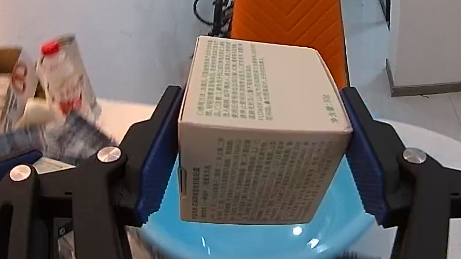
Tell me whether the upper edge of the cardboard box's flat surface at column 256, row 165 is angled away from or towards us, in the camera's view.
Towards
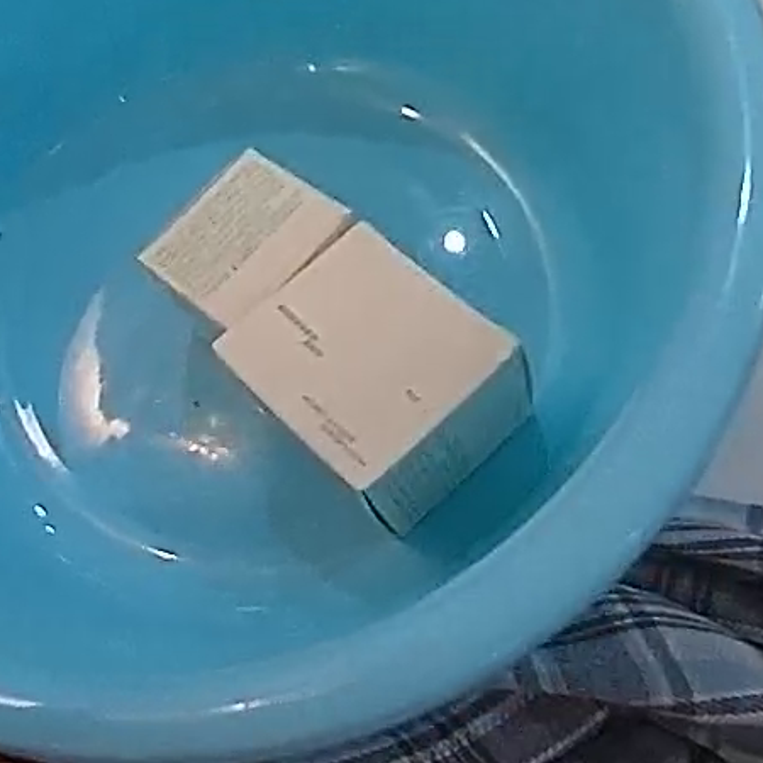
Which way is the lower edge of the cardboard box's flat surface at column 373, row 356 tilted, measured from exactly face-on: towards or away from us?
Towards
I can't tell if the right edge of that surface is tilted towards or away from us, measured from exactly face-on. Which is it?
Towards
